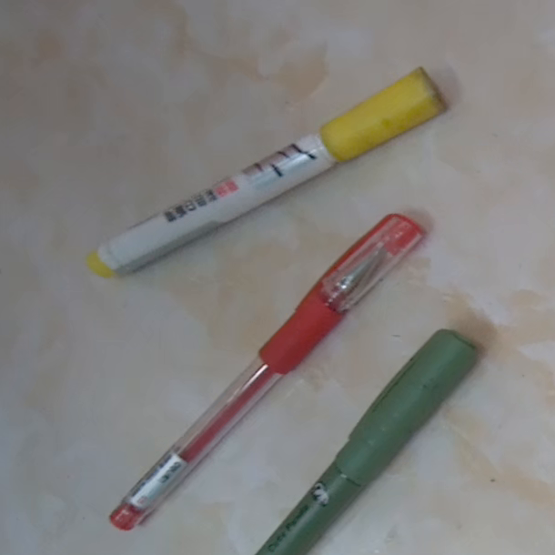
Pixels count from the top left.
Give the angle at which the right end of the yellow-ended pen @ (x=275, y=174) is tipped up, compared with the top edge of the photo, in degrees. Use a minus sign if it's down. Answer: 28
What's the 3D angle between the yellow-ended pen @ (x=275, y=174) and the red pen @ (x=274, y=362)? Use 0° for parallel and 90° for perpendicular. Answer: 20 deg
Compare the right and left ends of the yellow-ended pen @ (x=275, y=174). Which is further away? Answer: the left end
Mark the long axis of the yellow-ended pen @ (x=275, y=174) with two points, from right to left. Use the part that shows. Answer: (x=437, y=89) and (x=92, y=271)
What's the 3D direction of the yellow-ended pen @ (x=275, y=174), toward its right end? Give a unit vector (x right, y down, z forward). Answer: [0.74, -0.43, -0.53]
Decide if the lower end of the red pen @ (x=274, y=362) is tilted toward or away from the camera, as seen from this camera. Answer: away from the camera
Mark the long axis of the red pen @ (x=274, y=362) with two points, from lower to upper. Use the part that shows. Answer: (x=117, y=527) and (x=411, y=216)
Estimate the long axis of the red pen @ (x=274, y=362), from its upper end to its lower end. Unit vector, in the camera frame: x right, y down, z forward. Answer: [-0.63, 0.70, 0.34]
